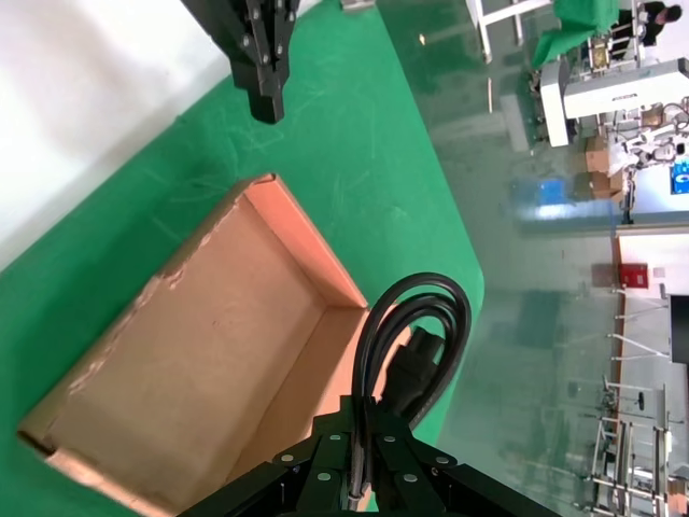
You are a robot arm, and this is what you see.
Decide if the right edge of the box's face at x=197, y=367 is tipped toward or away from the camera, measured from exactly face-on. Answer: away from the camera
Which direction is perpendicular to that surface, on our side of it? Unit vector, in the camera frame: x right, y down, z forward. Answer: [0.78, -0.02, -0.63]
